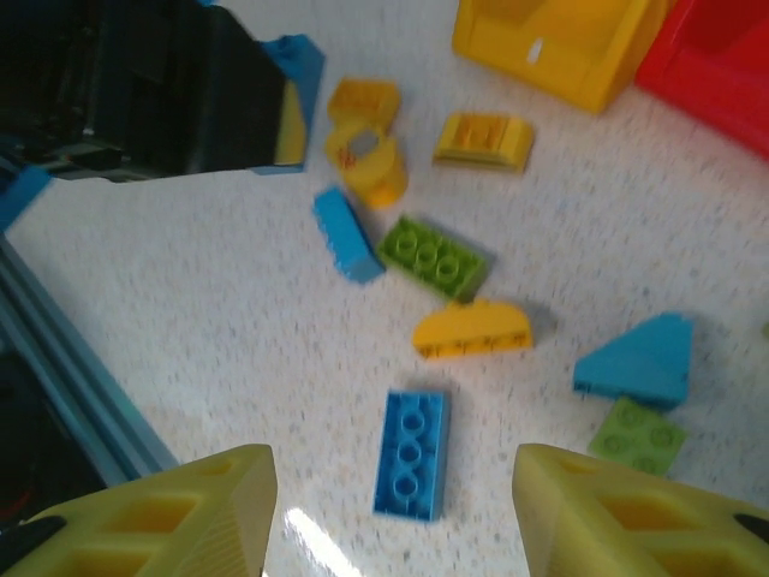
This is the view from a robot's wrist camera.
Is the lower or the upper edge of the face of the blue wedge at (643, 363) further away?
Upper.
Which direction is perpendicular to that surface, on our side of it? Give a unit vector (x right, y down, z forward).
x=-0.33, y=-0.38, z=-0.87
